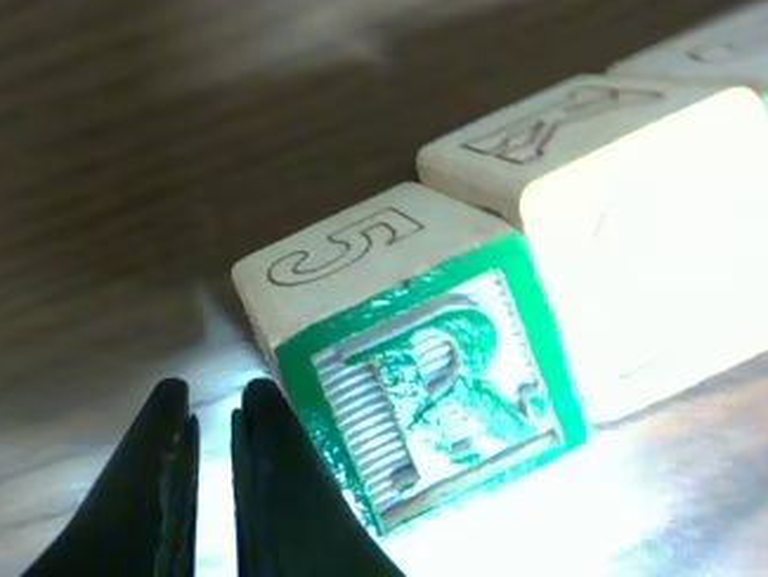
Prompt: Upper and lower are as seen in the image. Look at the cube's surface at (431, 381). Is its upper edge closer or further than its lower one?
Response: Closer

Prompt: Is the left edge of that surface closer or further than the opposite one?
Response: Closer

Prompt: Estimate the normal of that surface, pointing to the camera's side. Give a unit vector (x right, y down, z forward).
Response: [0.27, 0.25, -0.93]

